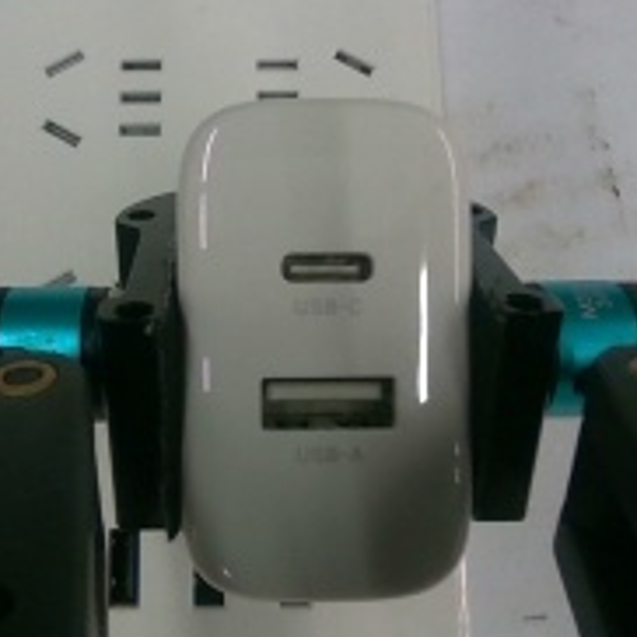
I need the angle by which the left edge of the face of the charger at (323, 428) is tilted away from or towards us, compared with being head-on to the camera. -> 3° towards.
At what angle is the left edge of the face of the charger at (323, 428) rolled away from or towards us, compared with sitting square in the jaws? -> 4° away.
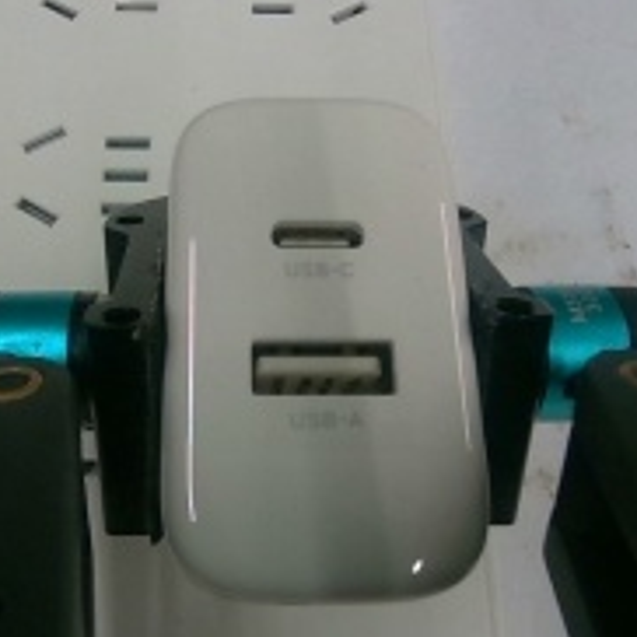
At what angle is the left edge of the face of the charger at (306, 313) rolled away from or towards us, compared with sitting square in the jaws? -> 3° away.
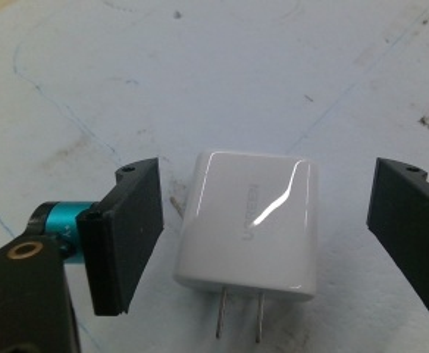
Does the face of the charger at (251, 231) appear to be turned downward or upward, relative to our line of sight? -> Up.
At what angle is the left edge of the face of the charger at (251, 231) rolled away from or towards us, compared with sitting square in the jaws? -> 1° away.
